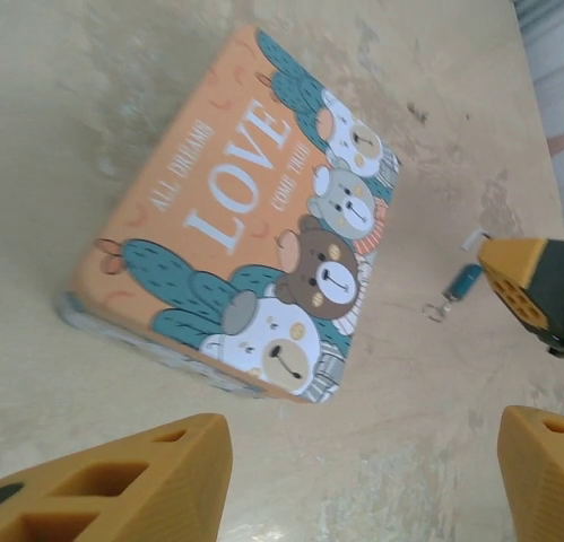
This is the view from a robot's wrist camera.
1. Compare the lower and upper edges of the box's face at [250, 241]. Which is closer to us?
Lower.
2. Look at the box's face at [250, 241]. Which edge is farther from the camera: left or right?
Right.
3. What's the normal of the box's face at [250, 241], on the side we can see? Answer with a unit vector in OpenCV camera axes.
[0.53, -0.21, -0.82]
